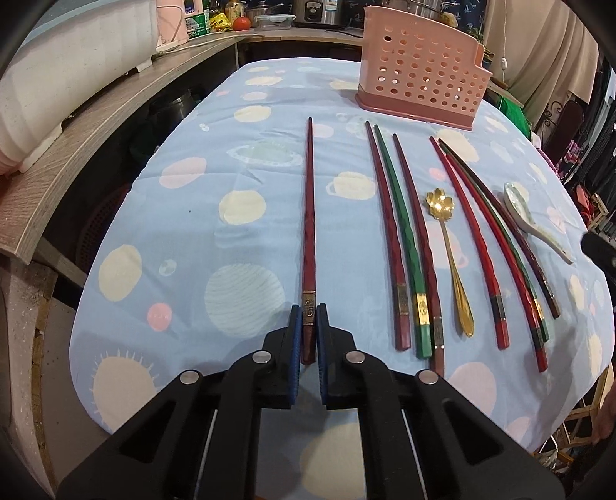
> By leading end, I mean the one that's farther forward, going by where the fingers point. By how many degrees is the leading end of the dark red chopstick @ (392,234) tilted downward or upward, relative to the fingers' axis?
up by 43 degrees
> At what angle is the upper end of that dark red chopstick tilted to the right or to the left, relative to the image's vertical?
left by 9 degrees
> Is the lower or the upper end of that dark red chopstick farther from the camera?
upper
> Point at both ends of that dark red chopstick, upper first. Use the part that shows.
(366,121) and (404,349)
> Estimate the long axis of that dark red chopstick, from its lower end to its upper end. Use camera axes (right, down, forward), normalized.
(0.06, -0.85, 0.52)
